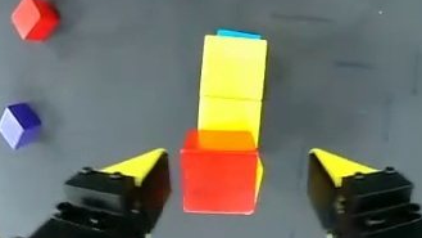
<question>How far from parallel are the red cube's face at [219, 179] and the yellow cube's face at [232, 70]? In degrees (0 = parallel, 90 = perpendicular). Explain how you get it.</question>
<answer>Normal (right, down, forward): (-0.06, 0.25, -0.97)
Other normal: (-0.08, 0.18, -0.98)
Result: 4°</answer>
